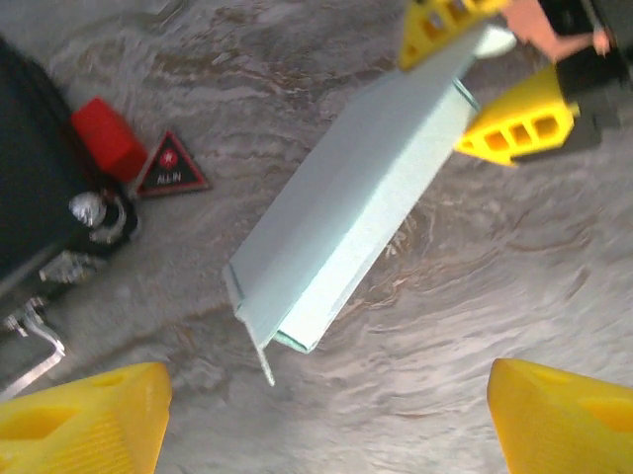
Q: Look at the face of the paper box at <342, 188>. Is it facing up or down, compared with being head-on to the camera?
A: Up
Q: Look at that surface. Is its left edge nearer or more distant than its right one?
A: More distant
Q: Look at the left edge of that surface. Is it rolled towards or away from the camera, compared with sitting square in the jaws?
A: Away
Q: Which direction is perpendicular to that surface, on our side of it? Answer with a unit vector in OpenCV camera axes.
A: x=-0.73, y=-0.56, z=-0.38
